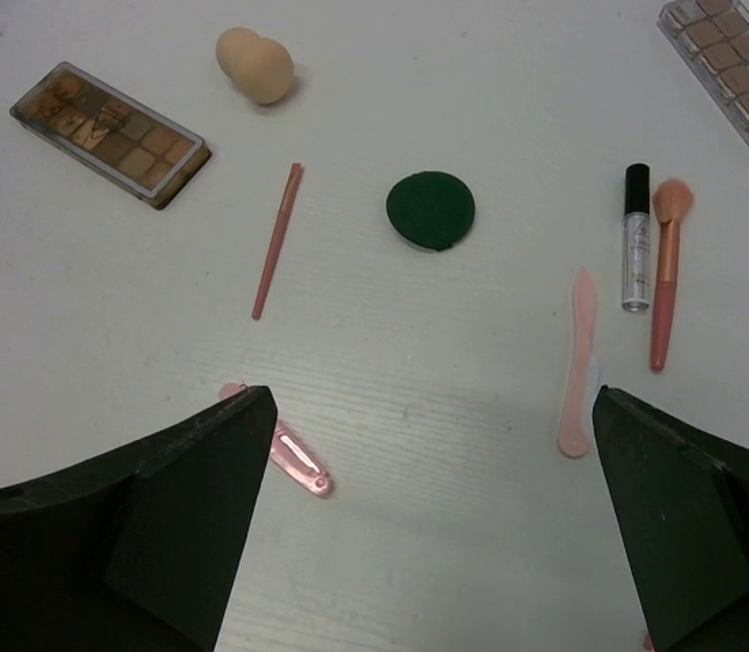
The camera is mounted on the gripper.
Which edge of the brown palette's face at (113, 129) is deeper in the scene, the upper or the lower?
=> The upper edge.
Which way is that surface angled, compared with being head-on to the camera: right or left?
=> Left.
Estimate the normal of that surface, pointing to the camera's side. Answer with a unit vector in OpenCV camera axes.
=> x=-0.11, y=-0.31, z=-0.94
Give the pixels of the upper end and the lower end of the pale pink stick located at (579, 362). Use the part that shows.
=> (589, 268) and (570, 458)
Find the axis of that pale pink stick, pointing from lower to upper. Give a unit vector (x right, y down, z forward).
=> x=0.22, y=-0.93, z=0.31
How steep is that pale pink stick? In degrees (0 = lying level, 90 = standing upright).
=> 0 degrees.
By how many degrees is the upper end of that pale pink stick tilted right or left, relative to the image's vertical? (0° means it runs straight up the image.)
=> Right by 6 degrees.
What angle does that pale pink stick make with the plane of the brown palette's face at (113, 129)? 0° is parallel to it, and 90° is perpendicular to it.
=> 1 degree.
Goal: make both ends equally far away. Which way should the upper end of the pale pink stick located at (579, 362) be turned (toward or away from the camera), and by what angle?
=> Turn it toward the camera by 18 degrees.
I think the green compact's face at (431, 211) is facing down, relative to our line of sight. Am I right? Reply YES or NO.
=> NO
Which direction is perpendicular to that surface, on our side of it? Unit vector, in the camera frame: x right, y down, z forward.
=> x=-0.10, y=-0.32, z=-0.94
